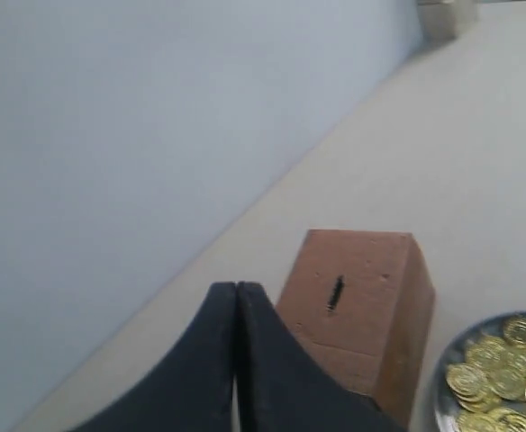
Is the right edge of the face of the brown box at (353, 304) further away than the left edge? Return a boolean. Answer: False
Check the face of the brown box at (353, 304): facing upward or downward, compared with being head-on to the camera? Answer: Up.
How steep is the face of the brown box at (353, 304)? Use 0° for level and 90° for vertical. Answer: 1 deg.
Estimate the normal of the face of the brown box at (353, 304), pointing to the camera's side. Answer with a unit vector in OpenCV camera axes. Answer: [-0.44, -0.68, -0.58]
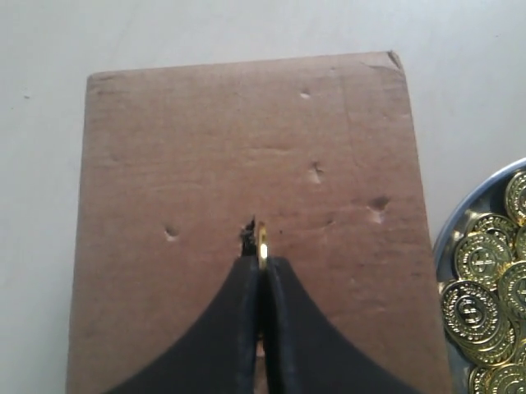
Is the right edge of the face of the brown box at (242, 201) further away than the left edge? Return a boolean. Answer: False
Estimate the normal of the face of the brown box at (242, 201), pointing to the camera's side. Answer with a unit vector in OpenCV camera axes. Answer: [-0.09, -0.21, -0.97]
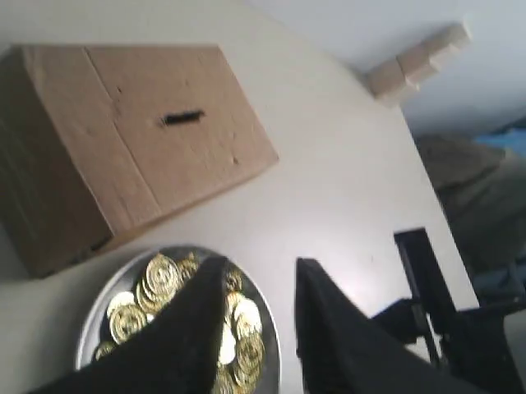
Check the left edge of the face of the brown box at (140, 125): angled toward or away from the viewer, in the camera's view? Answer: Toward.
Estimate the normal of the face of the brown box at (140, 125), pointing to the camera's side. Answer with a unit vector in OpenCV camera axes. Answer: [0.68, -0.40, -0.61]
